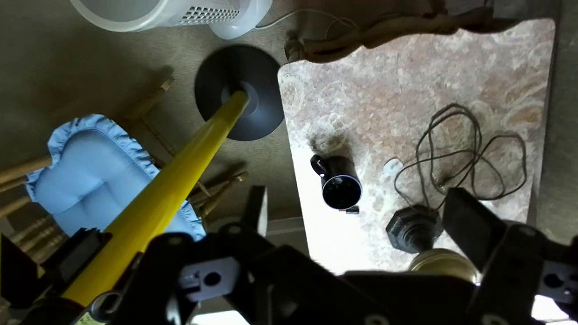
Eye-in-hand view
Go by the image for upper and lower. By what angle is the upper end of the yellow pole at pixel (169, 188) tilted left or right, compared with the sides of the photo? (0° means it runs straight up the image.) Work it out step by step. Ends: upper (246, 93); lower (76, 304)
Result: right by 39°
